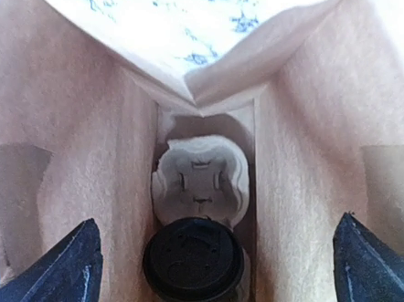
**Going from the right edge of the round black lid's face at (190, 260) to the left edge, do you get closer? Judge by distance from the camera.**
no

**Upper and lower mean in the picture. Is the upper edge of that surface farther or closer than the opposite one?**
farther

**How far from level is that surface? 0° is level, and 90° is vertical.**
39°

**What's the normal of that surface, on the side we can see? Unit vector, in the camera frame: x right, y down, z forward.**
x=-0.16, y=-0.60, z=-0.79

